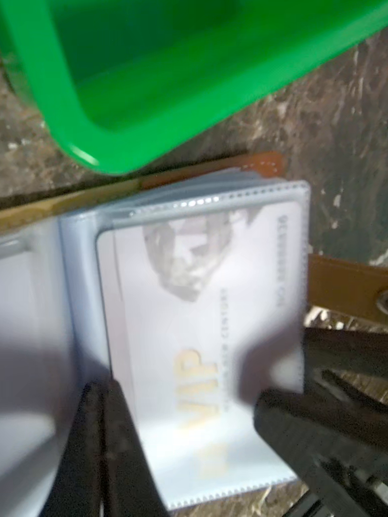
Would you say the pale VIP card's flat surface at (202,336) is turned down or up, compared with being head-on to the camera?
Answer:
down
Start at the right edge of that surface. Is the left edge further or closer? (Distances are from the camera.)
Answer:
closer
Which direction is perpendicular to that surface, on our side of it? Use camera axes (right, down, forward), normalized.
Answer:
x=0.38, y=0.34, z=-0.86
